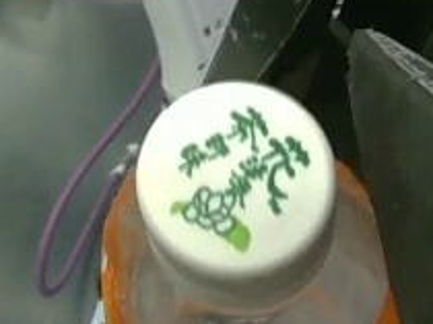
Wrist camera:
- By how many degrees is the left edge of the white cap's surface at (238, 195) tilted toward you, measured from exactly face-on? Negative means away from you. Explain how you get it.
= Normal (right, down, forward): x=-0.05, y=-0.34, z=-0.94
Result: -2
